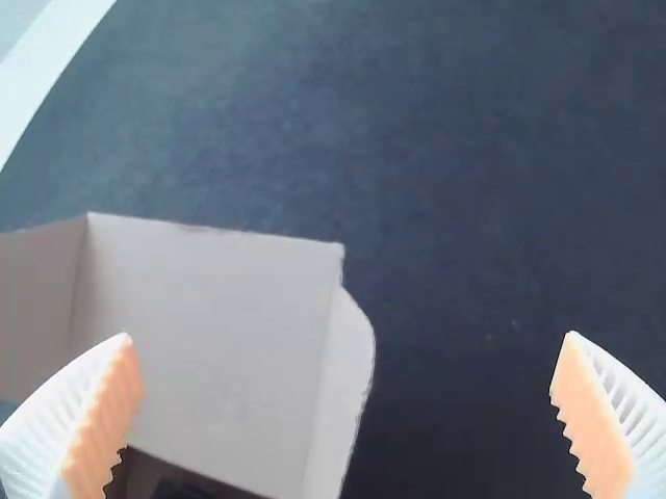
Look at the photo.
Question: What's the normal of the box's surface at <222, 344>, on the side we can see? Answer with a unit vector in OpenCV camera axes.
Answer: x=-0.36, y=-0.17, z=-0.92

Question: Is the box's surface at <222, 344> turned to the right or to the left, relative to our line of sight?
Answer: to the left

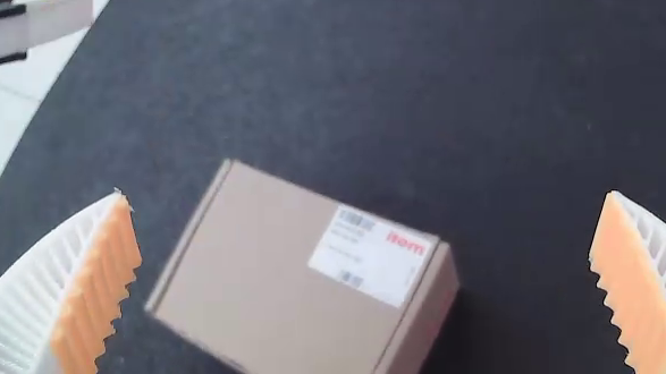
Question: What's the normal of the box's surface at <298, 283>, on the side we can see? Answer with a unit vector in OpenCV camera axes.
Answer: x=-0.28, y=-0.41, z=-0.87

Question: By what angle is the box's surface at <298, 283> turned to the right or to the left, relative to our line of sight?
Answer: 20° to the left

